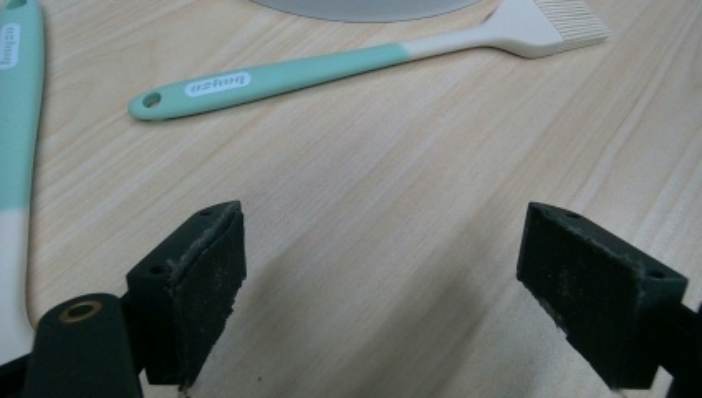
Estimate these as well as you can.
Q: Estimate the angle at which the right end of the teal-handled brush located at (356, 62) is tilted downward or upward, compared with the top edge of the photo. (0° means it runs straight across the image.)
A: upward by 11 degrees
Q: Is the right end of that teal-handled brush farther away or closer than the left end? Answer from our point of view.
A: farther away
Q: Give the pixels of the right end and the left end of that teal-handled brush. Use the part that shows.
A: (609, 11) and (129, 109)
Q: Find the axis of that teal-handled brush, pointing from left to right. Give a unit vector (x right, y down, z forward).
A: [0.95, -0.26, 0.17]
